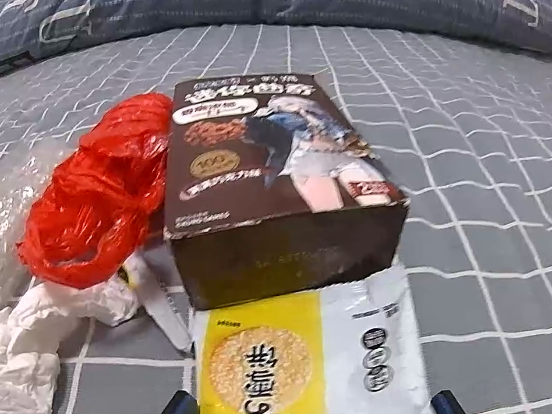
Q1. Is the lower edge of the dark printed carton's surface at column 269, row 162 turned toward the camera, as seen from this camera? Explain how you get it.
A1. Normal (right, down, forward): (-0.01, -0.75, -0.66)
Result: Yes

